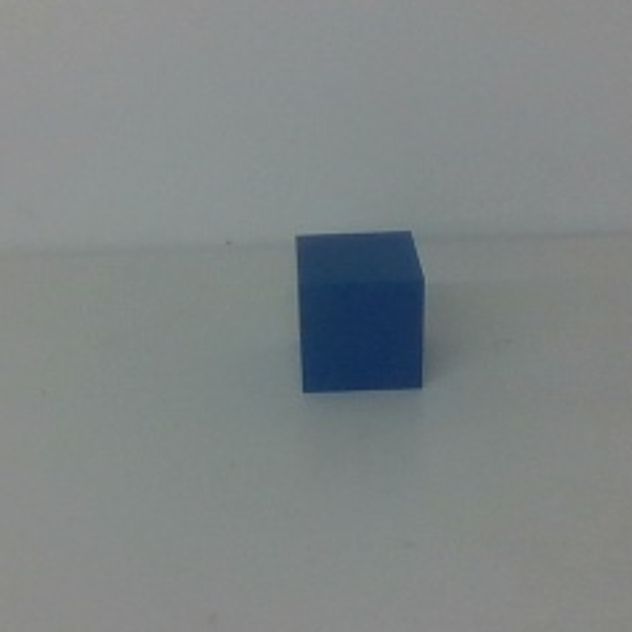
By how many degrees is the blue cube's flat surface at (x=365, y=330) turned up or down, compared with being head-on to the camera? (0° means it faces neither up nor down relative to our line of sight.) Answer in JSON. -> {"direction": "down", "degrees": 32}
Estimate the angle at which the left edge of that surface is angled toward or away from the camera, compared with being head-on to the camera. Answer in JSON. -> {"direction": "toward", "degrees": 2}
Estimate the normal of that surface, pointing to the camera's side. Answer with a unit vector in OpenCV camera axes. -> (0.00, 0.52, -0.85)
